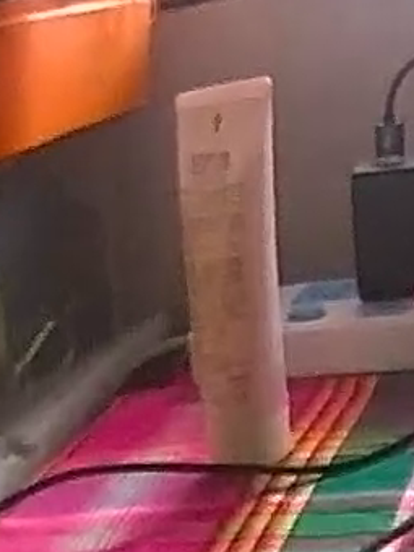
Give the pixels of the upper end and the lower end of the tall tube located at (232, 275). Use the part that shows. (224, 82) and (255, 469)
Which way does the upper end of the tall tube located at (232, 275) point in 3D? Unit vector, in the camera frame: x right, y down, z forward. [-0.15, -0.98, -0.13]
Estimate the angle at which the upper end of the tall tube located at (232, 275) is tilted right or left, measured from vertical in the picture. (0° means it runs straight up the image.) Left by 4°
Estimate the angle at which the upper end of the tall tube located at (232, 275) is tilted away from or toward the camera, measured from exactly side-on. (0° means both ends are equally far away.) Toward the camera by 8°
